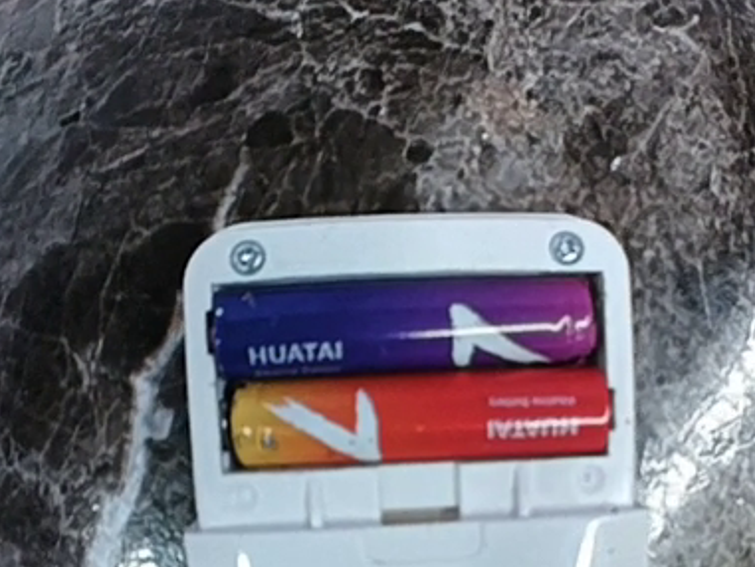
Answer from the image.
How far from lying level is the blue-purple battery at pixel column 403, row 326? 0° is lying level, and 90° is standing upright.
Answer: 1°
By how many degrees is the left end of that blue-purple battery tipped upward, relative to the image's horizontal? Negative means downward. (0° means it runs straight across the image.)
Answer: -2
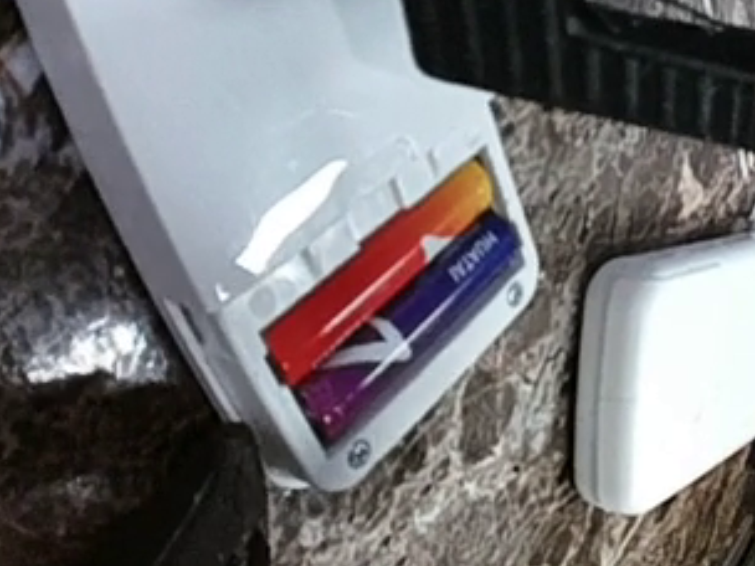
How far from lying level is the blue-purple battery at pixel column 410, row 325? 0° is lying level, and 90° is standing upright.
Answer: 0°
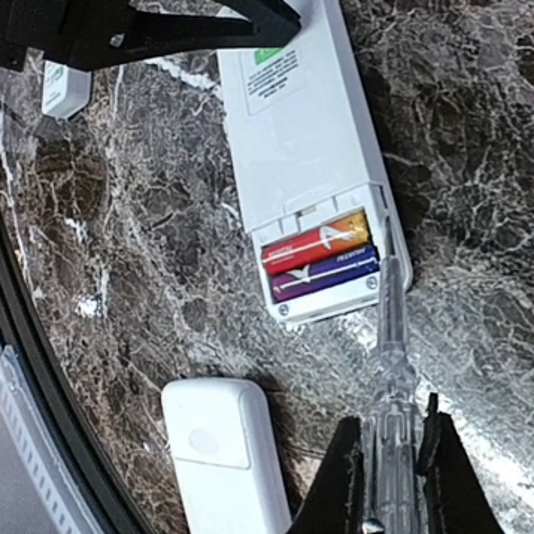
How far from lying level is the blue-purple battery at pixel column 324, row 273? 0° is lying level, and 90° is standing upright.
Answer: 3°
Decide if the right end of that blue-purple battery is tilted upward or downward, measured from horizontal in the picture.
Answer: Up
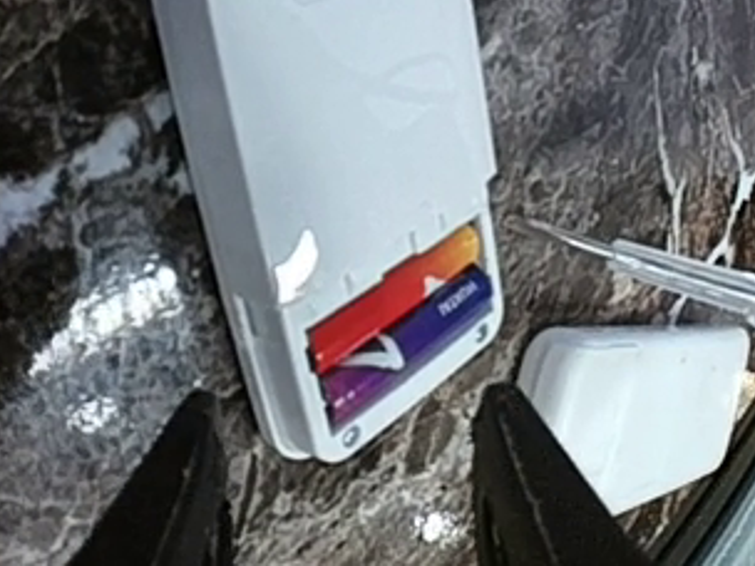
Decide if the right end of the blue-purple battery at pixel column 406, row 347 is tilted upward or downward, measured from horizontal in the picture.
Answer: Up
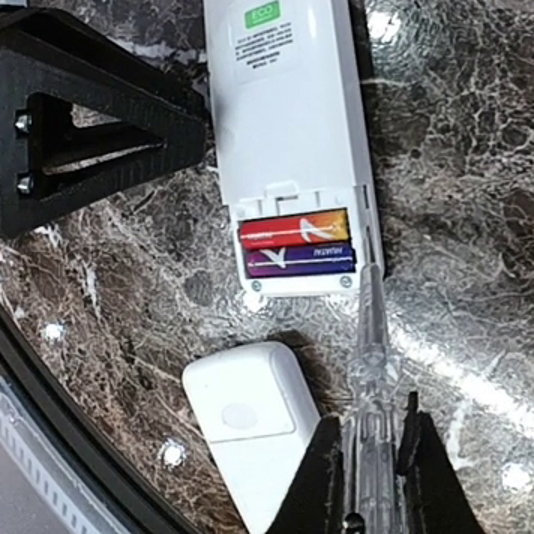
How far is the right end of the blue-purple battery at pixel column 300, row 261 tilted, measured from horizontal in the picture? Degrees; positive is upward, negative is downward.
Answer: 4
